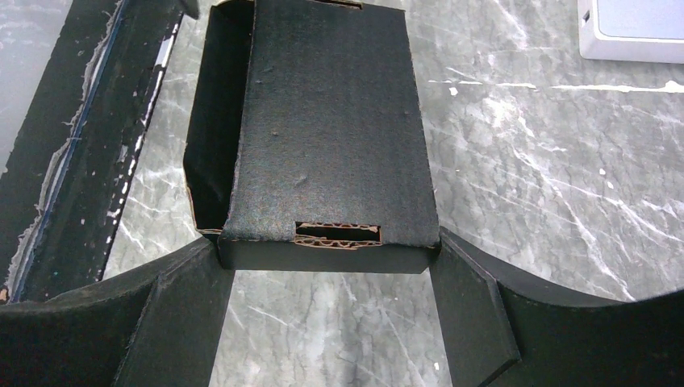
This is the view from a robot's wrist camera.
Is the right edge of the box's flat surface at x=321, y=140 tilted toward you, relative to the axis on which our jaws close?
No
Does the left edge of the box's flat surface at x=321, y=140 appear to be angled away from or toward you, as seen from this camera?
Toward
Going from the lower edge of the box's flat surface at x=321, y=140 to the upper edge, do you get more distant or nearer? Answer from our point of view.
More distant
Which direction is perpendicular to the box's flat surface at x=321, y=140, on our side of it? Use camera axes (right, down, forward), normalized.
(0.19, -0.43, -0.88)
